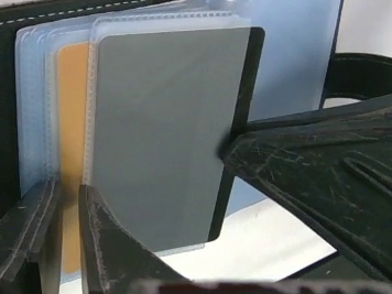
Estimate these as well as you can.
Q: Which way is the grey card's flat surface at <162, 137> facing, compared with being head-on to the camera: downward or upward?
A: Down
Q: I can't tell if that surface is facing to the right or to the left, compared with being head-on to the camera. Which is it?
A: Right
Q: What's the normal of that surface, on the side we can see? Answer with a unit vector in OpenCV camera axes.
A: (0.53, 0.44, -0.73)
